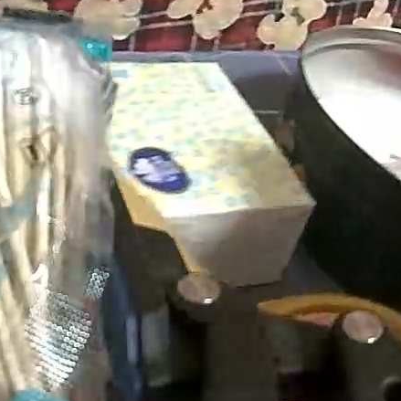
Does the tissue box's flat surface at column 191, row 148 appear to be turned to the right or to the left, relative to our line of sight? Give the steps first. Normal (right, down, forward): x=0.24, y=-0.74, z=-0.62
Result: Right.
